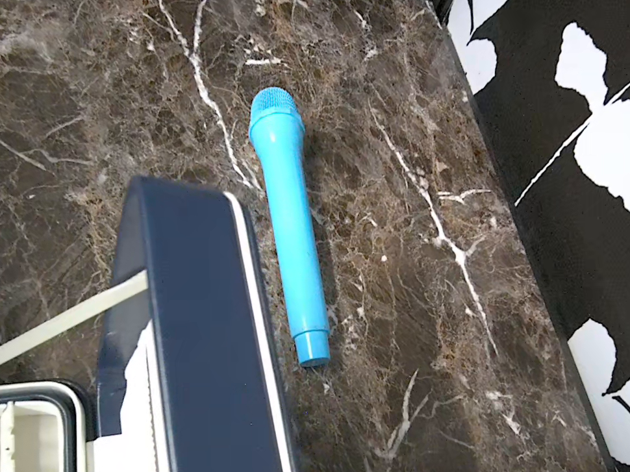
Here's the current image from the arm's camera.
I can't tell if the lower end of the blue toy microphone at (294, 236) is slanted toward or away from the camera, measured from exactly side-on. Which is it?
Toward the camera.
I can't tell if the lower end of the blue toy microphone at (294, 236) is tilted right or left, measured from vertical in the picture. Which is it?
Right.
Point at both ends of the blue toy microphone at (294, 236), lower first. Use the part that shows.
(316, 366) and (268, 87)
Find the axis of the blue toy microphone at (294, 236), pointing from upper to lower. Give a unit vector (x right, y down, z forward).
(0.17, 0.87, -0.46)
